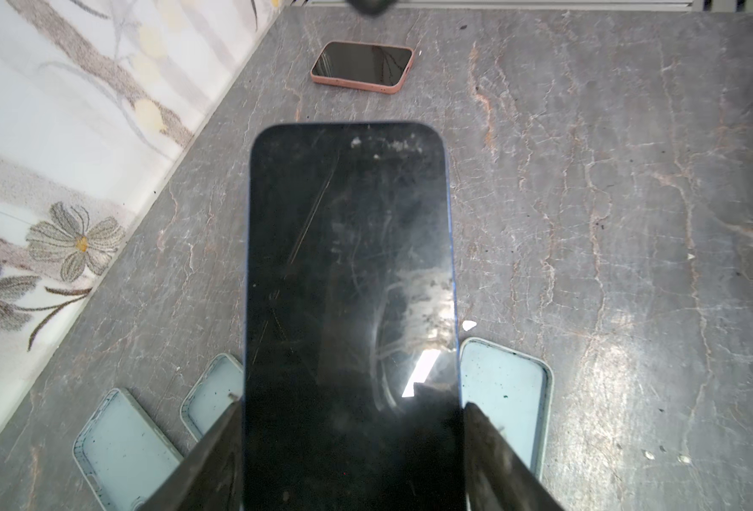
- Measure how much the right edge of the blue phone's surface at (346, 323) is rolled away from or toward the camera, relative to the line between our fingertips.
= Toward the camera by 1 degree.
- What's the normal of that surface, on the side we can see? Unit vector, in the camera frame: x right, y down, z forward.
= [0.07, -0.16, -0.99]
